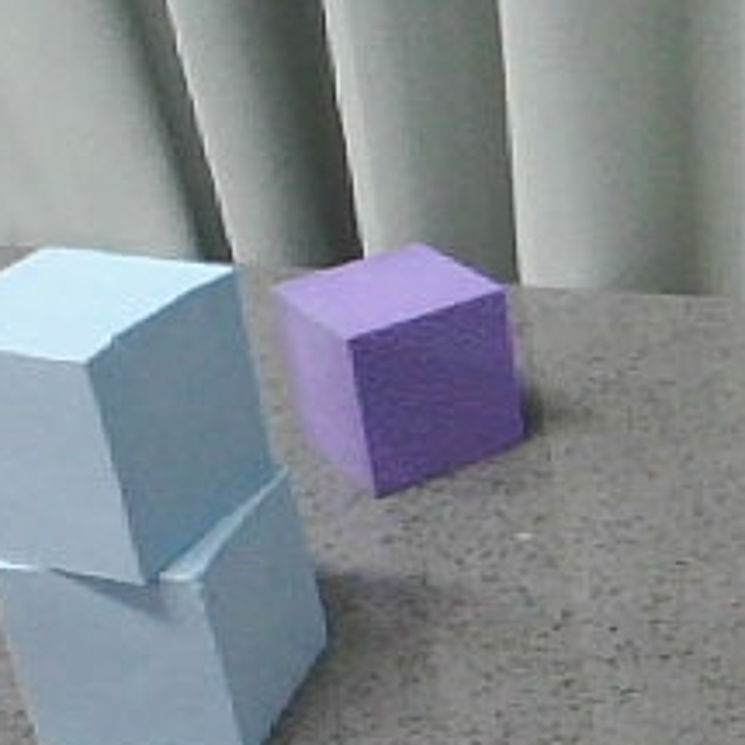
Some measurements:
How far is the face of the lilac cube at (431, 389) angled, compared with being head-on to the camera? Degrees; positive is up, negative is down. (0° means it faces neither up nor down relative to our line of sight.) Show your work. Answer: Normal (right, down, forward): [0.46, 0.30, -0.84]
Result: -21
